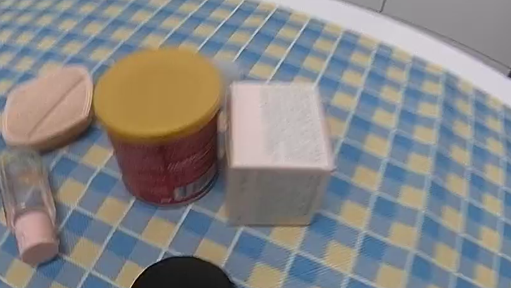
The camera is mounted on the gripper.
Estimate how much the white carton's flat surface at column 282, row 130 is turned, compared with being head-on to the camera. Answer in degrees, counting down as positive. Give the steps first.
Normal (right, down, forward): x=0.10, y=-0.59, z=-0.80
Result: -39
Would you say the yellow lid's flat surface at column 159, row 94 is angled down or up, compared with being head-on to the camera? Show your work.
Normal (right, down, forward): x=0.07, y=-0.59, z=-0.81
Result: Up
